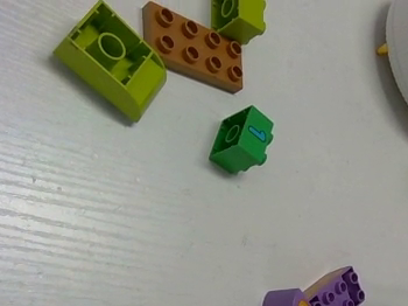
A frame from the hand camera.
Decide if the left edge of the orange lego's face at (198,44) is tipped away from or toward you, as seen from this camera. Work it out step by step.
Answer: Normal (right, down, forward): x=0.55, y=-0.25, z=-0.80
Result: toward
